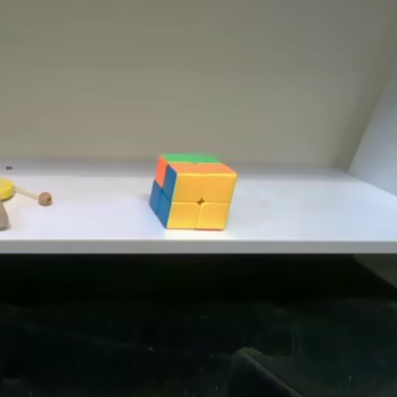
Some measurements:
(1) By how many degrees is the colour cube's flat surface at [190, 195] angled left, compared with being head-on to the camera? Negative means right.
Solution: -22
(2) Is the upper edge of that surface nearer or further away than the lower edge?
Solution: Nearer
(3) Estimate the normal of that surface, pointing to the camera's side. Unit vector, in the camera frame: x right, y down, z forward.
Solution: x=0.35, y=0.47, z=-0.81
